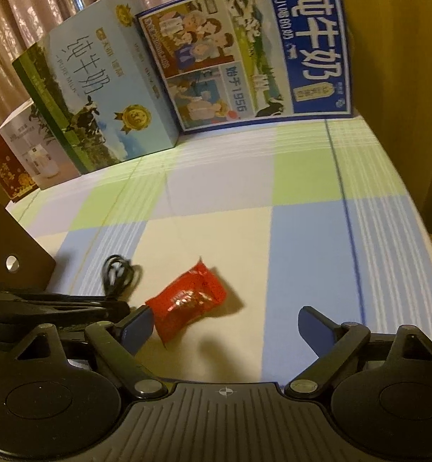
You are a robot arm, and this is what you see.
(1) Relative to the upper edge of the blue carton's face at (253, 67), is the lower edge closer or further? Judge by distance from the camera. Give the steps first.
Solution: Normal (right, down, forward): x=-0.19, y=0.76, z=-0.63
Result: further
